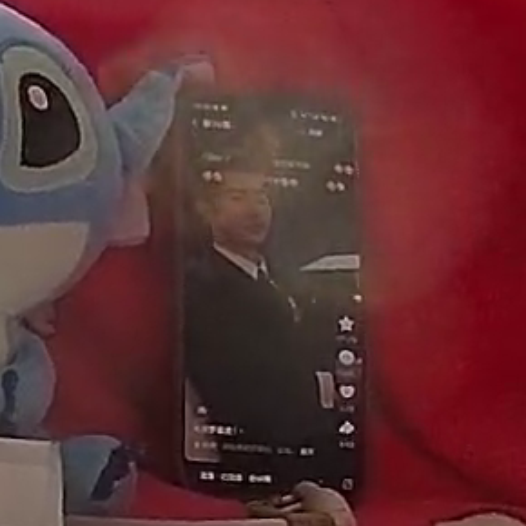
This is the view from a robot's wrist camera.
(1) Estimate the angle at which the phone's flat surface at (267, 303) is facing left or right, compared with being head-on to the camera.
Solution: 12° right
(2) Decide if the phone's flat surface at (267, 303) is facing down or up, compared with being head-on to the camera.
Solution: up
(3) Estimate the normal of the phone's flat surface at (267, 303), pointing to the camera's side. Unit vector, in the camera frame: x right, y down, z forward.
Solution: (0.20, -0.22, -0.95)
